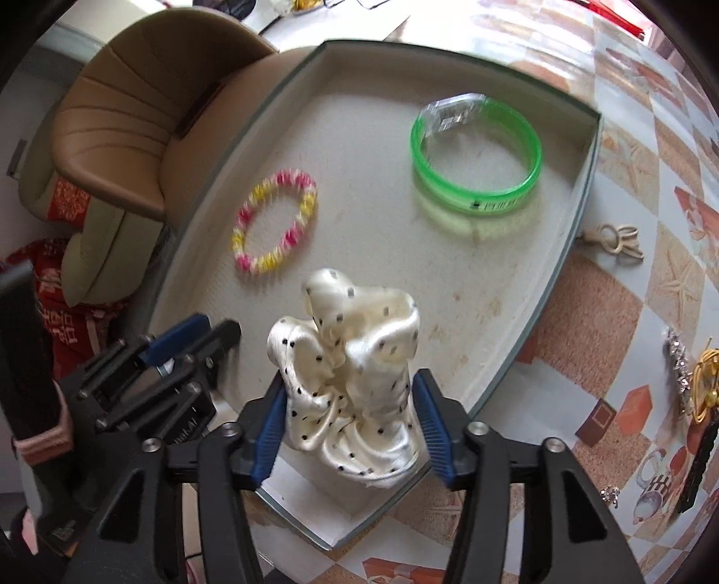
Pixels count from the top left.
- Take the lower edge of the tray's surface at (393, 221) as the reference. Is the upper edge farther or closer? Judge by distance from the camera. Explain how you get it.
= Normal (right, down, forward): x=-0.31, y=-0.12, z=-0.94
Result: farther
